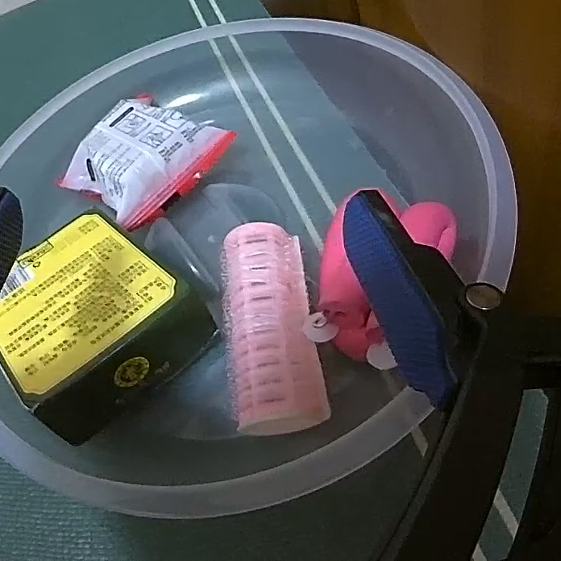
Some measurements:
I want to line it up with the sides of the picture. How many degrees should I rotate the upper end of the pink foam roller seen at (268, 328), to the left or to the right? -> Turn it right by 8 deg
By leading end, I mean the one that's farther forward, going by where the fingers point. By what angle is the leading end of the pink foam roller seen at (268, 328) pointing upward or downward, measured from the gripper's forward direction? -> Up by 23 deg
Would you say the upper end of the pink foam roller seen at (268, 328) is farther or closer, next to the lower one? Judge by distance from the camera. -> Farther
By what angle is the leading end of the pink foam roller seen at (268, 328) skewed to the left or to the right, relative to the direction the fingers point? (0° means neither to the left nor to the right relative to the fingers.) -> Left by 2 deg
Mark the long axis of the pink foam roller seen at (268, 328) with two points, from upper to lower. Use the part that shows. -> (253, 222) and (282, 433)
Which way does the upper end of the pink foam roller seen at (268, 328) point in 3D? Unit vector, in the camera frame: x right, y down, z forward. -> [-0.16, -0.89, 0.43]
